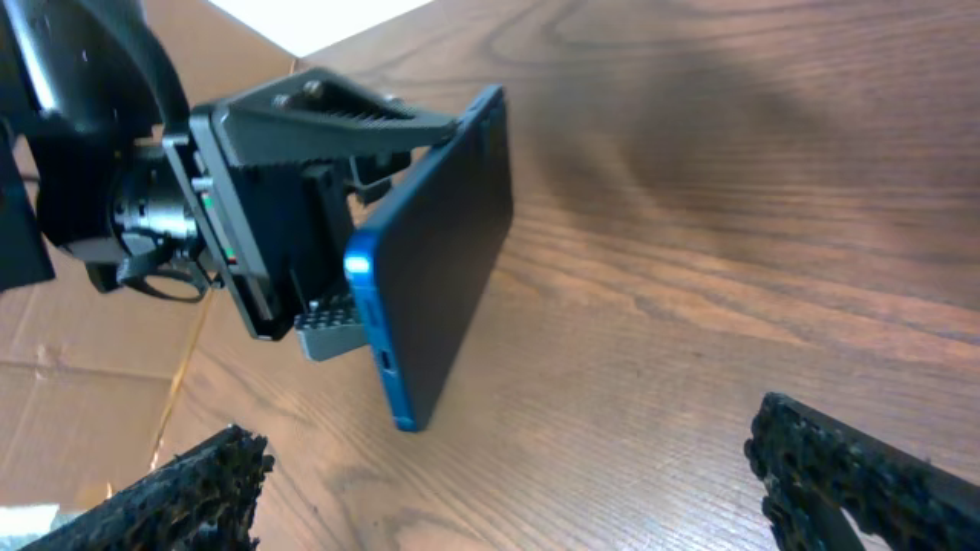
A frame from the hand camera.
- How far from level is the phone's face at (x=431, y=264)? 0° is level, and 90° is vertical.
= 63 degrees.
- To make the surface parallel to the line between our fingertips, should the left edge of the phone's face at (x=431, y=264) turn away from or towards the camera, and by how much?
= Turn it away from the camera by 74 degrees.
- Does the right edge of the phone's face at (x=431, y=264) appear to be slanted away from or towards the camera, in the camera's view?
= Away from the camera.
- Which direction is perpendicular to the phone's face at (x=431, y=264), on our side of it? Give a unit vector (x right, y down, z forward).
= [0.96, 0.07, -0.26]
